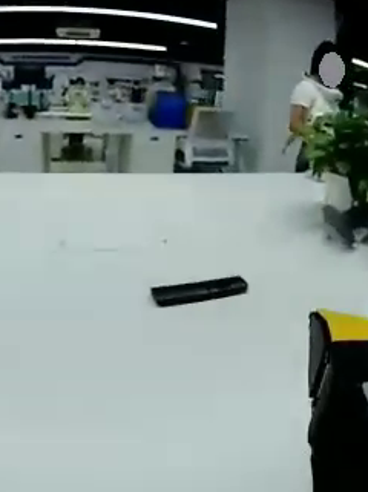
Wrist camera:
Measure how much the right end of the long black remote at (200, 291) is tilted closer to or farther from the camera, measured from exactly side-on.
farther by 25°
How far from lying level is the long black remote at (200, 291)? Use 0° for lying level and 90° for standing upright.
1°
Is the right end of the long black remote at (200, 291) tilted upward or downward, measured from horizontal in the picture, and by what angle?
up by 9°
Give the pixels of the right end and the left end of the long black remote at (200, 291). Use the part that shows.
(247, 283) and (152, 297)
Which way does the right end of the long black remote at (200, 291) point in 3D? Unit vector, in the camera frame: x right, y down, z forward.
x=0.92, y=-0.07, z=0.38
